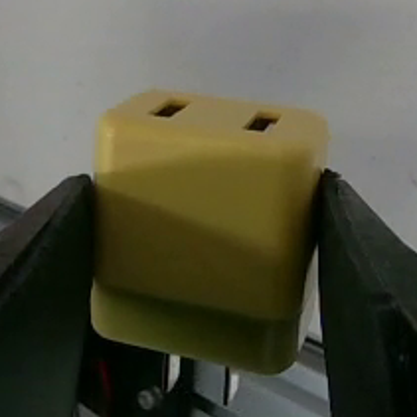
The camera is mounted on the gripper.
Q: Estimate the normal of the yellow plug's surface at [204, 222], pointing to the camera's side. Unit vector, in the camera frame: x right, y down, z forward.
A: (-0.25, 0.30, -0.92)
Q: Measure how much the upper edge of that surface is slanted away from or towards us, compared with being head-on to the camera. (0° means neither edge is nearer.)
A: 19° towards
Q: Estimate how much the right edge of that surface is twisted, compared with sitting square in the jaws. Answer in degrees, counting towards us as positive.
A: 12
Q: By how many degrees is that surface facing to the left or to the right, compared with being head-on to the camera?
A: 15° left
